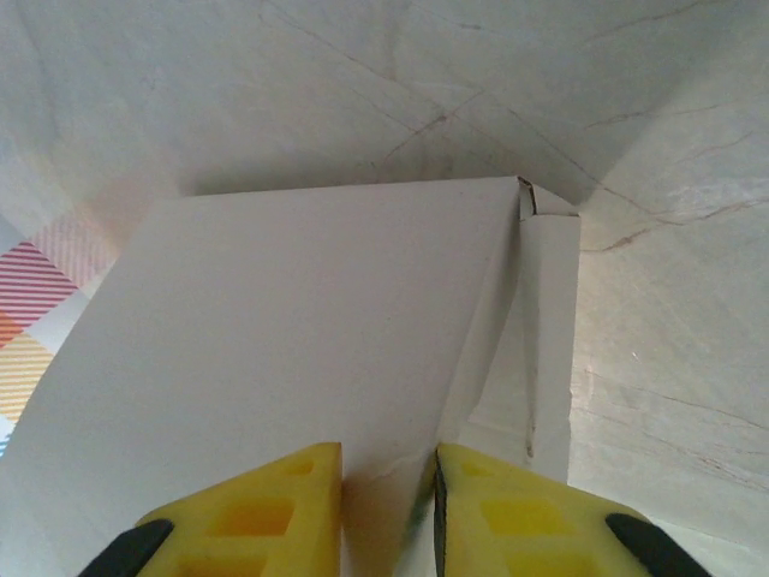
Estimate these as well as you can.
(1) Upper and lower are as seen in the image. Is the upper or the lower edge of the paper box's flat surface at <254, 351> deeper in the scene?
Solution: The upper edge
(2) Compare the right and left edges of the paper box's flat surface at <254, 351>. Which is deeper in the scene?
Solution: The left edge
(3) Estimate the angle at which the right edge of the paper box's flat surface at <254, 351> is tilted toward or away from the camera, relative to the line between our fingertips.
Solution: Toward the camera by 30°
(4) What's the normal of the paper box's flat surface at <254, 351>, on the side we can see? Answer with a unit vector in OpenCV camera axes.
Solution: [-0.50, -0.46, -0.73]
